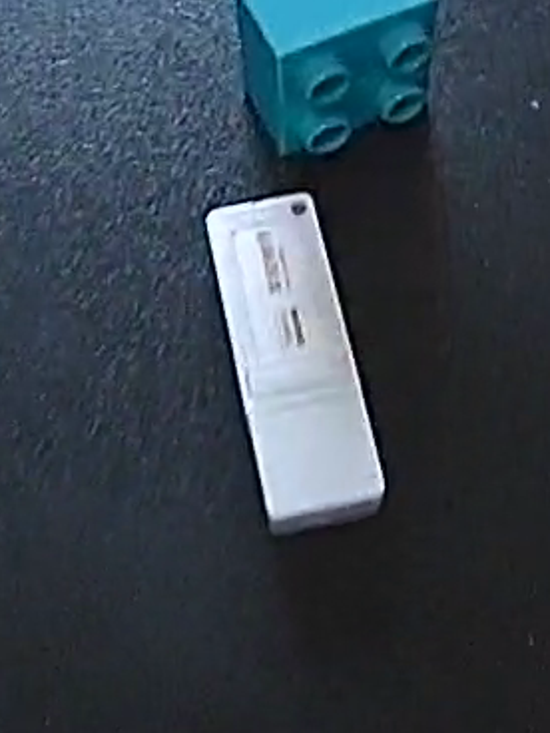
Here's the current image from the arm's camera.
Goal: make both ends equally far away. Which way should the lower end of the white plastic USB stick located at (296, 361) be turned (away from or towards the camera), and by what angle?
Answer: turn it 23 deg away from the camera
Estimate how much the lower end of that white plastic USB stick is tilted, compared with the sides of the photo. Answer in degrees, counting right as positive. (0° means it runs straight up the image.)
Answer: 14
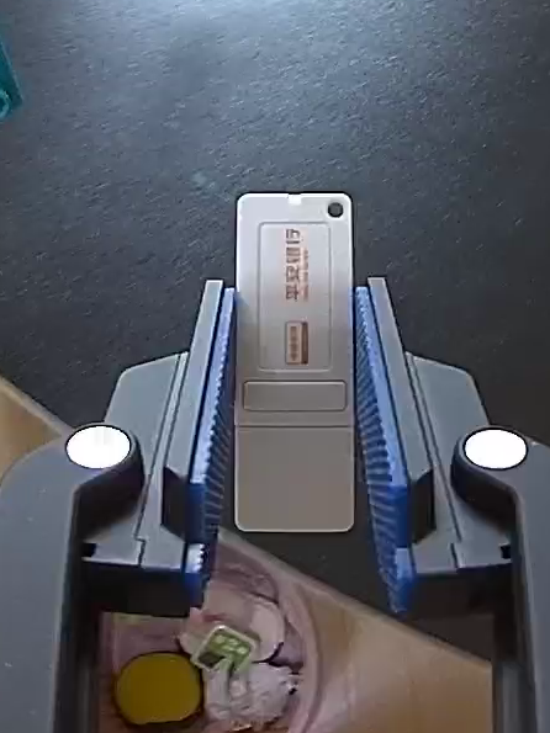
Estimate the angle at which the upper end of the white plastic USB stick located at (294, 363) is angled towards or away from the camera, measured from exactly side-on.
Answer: 0 deg
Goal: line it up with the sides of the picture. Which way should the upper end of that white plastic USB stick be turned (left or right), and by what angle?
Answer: 0 deg
